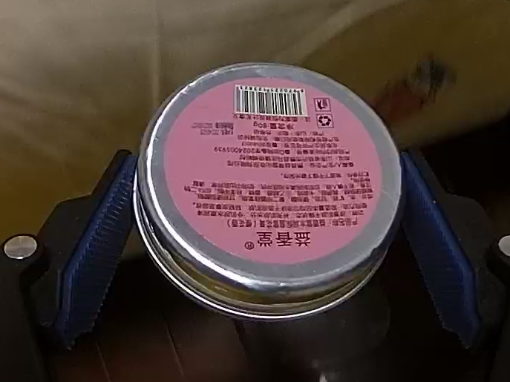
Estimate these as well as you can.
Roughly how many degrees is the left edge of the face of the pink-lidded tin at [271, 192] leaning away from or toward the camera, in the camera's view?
6° toward the camera.
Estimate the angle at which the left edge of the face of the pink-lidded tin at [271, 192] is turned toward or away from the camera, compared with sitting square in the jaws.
5° toward the camera.
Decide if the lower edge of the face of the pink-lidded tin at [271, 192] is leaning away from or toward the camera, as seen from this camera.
Toward the camera.
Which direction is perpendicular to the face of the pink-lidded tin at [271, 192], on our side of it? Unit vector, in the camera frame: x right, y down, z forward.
(0.07, -0.43, -0.90)
